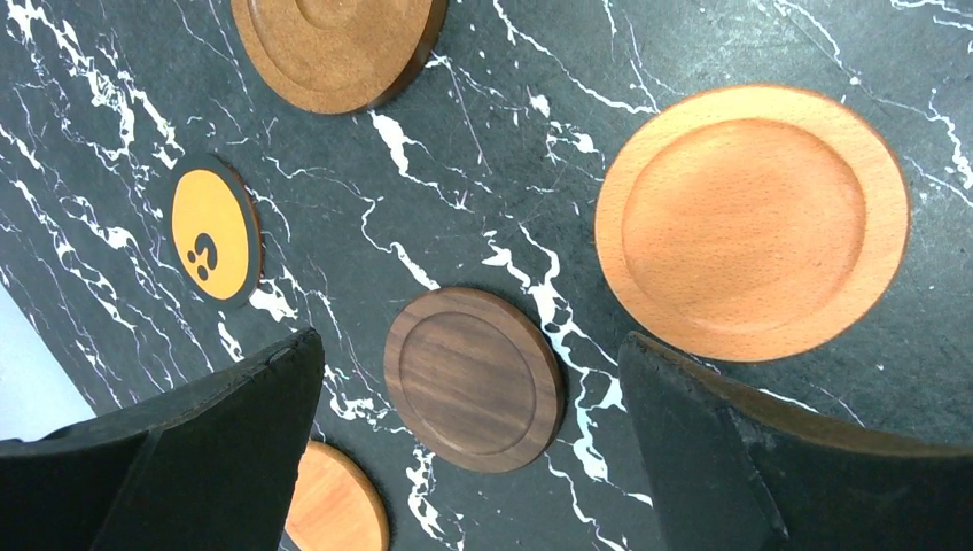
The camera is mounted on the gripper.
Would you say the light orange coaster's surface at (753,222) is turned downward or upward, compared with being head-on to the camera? Down
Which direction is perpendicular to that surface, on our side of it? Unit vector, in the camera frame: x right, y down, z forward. [-0.44, 0.24, -0.87]
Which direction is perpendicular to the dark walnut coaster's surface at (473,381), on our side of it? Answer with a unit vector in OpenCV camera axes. [-0.43, 0.25, -0.87]
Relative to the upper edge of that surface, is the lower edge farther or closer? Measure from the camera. Farther
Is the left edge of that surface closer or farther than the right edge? Farther
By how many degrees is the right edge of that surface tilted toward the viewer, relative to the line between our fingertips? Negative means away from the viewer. 27
